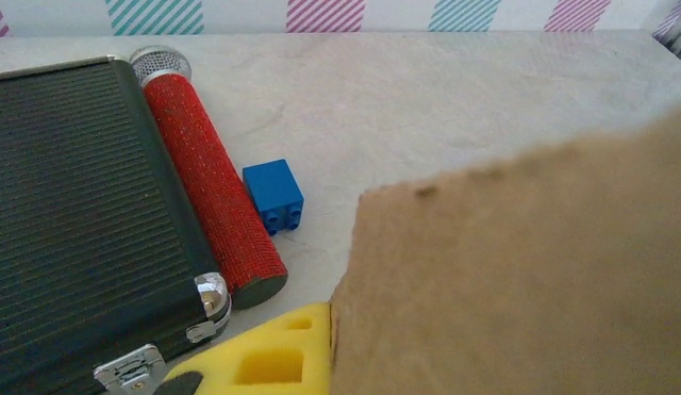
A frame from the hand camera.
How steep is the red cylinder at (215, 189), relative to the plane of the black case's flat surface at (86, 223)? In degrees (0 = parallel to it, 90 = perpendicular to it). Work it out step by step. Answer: Ends: upper (159, 75); lower (268, 298)
Axis, lower to upper (right, down, forward): (-0.51, -0.76, 0.41)
Other normal: (0.17, -0.57, -0.80)
Result: 1°
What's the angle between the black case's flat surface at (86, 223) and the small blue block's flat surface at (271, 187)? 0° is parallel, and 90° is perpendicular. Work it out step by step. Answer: Normal (right, down, forward): (0.17, -0.57, -0.80)
Other normal: (0.18, -0.58, -0.79)
Result: 1°
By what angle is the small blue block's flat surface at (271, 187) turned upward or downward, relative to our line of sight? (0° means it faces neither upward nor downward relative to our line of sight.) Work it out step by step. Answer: Normal (right, down, forward): (0.18, -0.58, -0.79)
Result: 37° up
